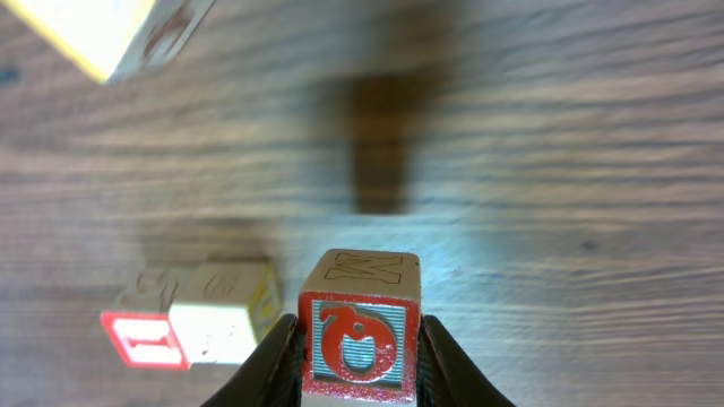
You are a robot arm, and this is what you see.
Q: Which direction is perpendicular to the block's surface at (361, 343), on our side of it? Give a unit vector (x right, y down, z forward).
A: (-0.11, 0.12, -0.99)
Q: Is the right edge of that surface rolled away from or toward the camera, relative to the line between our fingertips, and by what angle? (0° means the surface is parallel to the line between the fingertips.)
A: toward by 7°
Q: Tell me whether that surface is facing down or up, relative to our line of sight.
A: down
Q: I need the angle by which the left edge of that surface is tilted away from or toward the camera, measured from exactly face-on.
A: away by 8°
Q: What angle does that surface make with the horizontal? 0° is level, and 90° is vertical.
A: 22°
